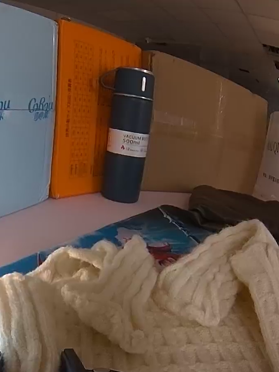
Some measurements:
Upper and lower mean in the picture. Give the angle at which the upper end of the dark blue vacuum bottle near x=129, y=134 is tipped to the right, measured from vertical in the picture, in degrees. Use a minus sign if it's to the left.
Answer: 8
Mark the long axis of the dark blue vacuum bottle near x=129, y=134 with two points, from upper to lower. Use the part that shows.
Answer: x=136, y=68 and x=119, y=201
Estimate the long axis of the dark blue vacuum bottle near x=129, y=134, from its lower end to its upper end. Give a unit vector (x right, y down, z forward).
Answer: (0.20, -0.95, -0.24)
